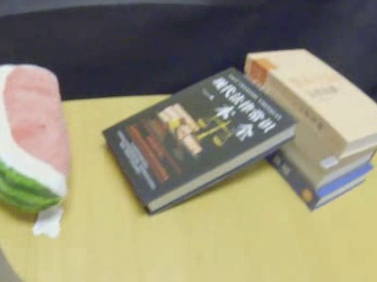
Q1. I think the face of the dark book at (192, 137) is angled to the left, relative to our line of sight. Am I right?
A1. yes

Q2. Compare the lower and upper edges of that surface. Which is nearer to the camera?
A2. lower

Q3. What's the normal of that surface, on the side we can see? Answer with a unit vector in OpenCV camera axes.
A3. [-0.12, -0.61, -0.79]

